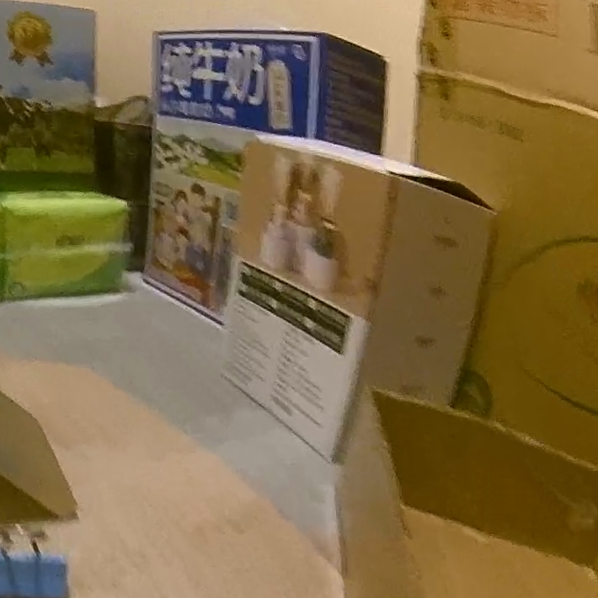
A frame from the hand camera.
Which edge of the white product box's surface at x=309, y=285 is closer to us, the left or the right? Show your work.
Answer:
Normal (right, down, forward): (-0.70, 0.00, -0.72)
Result: right
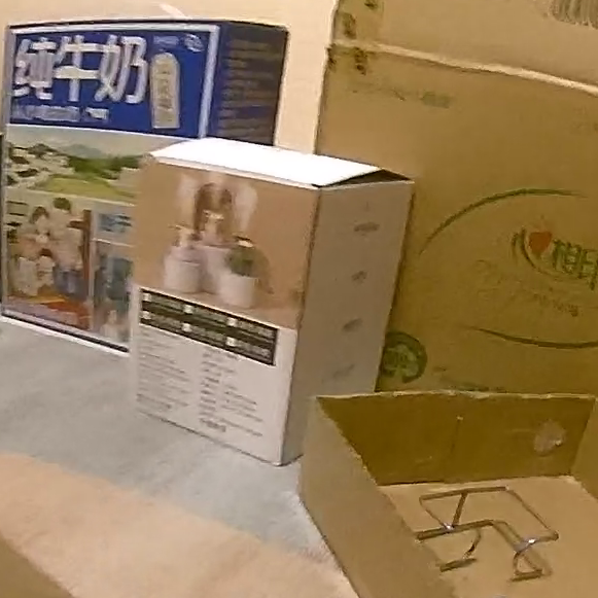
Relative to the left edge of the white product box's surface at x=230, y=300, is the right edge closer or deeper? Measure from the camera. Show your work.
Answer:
Normal (right, down, forward): (-0.51, 0.18, -0.84)
Result: closer
